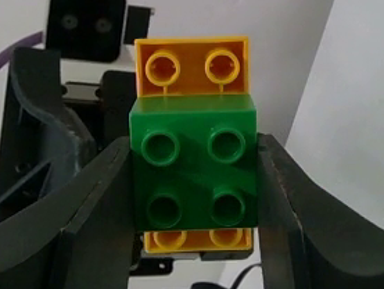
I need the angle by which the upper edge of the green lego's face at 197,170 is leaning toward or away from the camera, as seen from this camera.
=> 17° toward
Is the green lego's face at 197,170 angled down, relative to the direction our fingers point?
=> no
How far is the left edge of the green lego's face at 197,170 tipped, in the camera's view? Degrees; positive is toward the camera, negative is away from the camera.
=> -1
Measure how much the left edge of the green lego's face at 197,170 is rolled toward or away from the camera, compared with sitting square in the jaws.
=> 1° toward
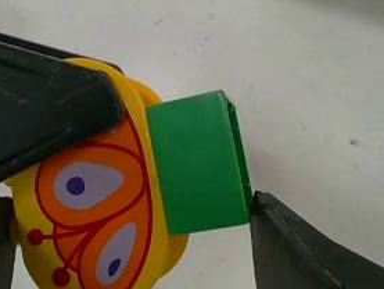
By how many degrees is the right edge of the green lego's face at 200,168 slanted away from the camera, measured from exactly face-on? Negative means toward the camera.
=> -7
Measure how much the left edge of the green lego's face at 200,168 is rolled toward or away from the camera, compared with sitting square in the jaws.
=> 11° away
